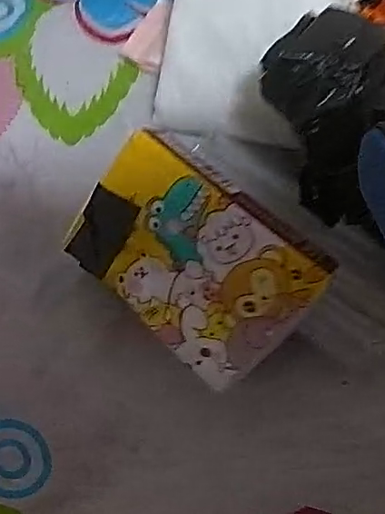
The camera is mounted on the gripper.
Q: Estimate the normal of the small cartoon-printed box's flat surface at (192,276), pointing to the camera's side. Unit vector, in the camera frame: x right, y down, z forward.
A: [-0.40, 0.21, -0.89]
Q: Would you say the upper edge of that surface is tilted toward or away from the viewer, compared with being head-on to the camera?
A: Toward.
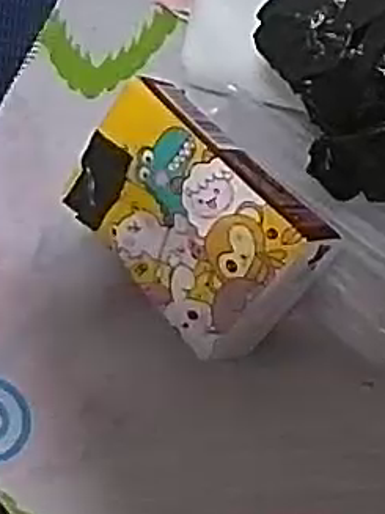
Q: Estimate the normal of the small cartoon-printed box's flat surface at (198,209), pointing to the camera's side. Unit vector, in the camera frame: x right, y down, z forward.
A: [-0.62, 0.09, -0.78]
